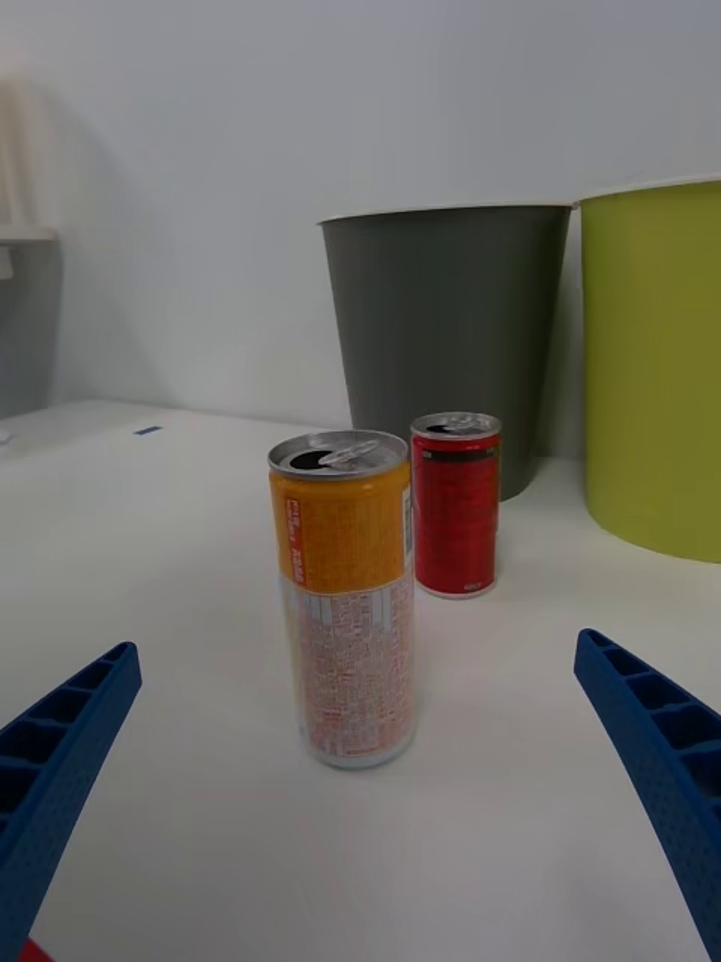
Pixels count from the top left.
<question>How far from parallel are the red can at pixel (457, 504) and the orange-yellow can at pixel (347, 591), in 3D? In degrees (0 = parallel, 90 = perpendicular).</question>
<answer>1 degree</answer>
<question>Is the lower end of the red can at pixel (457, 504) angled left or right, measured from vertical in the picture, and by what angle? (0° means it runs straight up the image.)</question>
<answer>0 degrees</answer>
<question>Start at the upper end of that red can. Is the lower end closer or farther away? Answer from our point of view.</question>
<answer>farther away</answer>
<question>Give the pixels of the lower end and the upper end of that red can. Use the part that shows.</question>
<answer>(457, 597) and (457, 412)</answer>
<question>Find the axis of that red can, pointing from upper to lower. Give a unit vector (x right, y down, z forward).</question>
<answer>x=0.06, y=0.93, z=0.36</answer>
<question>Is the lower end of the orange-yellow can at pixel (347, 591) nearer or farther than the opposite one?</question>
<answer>farther</answer>
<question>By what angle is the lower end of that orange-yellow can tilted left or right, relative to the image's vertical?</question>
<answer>right by 5 degrees</answer>
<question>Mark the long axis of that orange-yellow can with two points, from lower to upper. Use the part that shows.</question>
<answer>(363, 766) and (332, 431)</answer>
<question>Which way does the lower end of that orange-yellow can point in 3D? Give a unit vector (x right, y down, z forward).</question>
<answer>x=0.07, y=0.94, z=0.35</answer>
